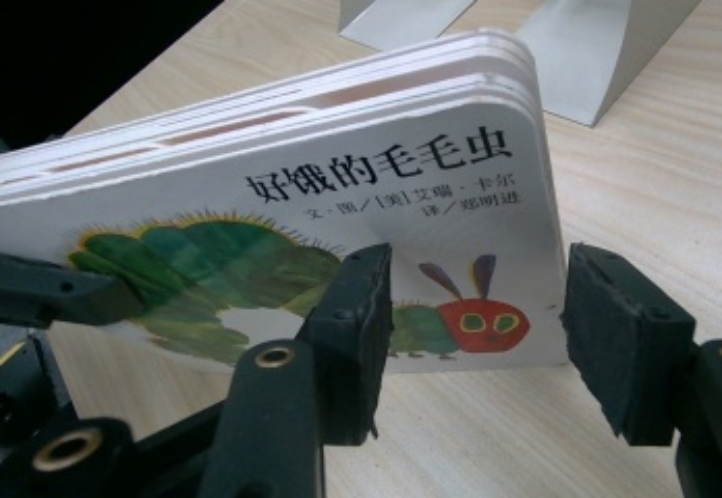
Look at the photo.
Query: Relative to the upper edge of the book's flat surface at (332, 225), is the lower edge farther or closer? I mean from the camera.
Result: farther
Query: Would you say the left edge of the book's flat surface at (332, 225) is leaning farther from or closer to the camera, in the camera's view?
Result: farther from the camera
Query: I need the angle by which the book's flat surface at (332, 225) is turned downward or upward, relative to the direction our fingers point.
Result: downward by 33°
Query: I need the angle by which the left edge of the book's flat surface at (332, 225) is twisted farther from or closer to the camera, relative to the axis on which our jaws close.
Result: farther from the camera by 5°
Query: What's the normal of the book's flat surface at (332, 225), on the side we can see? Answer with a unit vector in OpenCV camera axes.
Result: [-0.19, 0.78, -0.60]
